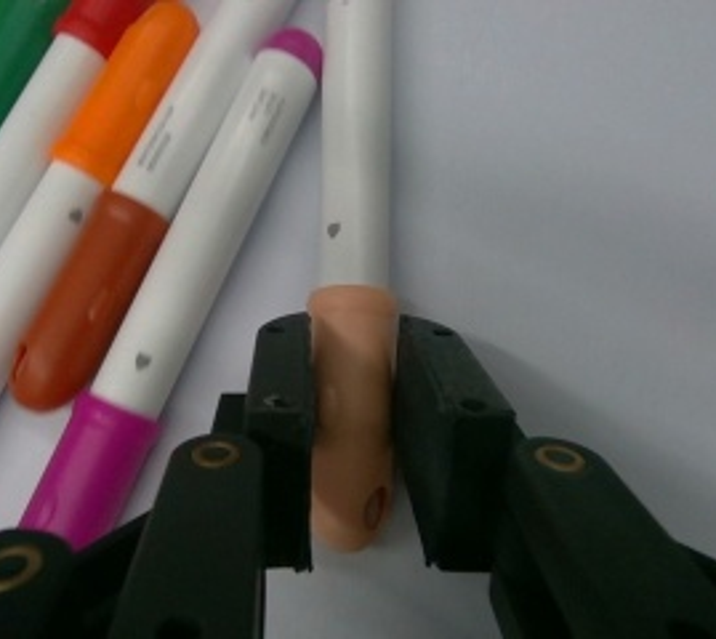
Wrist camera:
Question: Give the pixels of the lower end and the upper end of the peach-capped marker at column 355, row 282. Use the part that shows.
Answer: column 356, row 550 and column 353, row 0

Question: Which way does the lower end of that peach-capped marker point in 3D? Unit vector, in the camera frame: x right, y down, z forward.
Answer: x=0.01, y=0.98, z=-0.20

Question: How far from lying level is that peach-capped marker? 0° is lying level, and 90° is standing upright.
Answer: 1 deg

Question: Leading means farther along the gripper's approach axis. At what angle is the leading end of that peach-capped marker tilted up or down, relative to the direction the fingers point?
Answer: 60 deg up

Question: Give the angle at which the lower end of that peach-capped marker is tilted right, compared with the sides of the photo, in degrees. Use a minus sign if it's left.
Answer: 0

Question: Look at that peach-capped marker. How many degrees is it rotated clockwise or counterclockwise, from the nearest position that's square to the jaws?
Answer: 1 deg clockwise

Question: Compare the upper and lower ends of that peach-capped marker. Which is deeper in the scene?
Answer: upper

